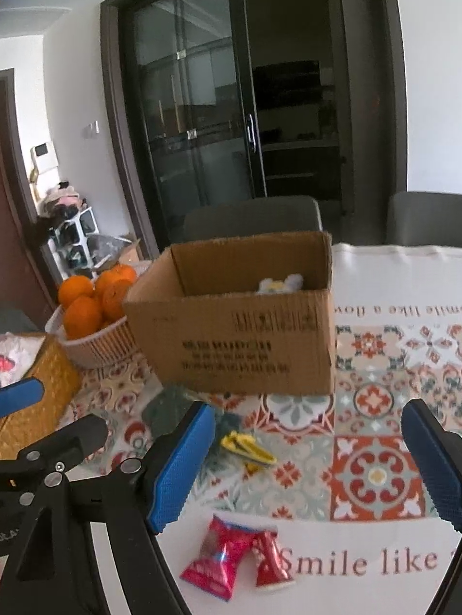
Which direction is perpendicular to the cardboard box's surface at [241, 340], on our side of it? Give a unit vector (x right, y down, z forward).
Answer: x=-0.26, y=0.60, z=-0.76
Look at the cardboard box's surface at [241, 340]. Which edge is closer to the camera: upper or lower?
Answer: upper
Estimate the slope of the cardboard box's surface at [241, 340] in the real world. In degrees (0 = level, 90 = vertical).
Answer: 90°
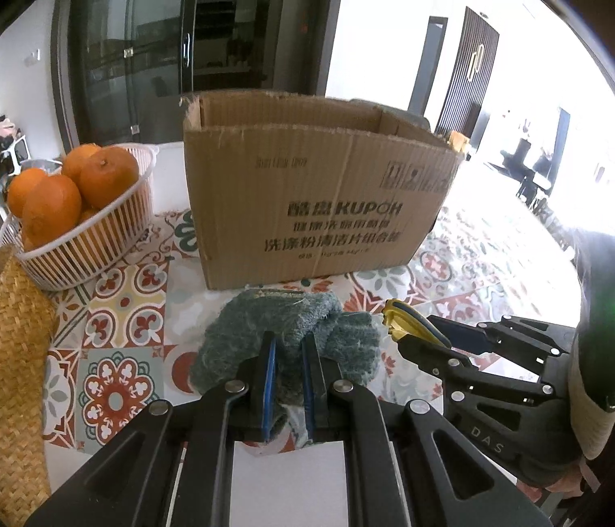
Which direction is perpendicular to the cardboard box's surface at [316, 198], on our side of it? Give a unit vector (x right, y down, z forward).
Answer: x=0.29, y=0.74, z=-0.61
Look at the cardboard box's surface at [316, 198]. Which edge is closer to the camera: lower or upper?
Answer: upper
